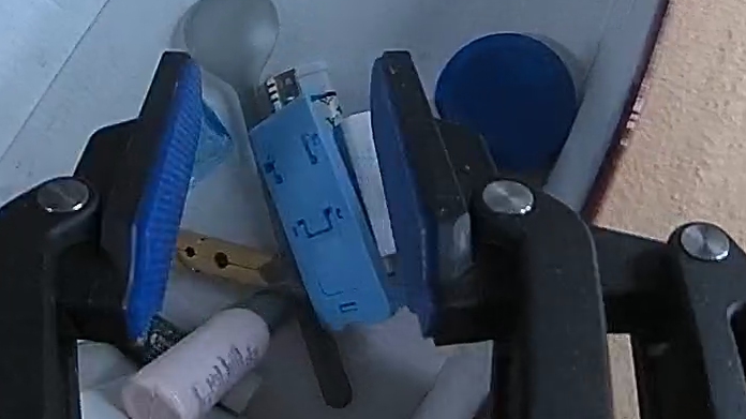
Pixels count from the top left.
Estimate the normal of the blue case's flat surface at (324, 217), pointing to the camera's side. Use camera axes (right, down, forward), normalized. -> (-0.70, 0.23, -0.68)
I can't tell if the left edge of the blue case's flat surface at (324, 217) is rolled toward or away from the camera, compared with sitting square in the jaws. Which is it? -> away
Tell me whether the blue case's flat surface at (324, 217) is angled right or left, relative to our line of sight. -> left
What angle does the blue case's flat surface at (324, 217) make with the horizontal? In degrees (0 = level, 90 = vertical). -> 47 degrees
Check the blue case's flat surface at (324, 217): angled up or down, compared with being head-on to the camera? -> down
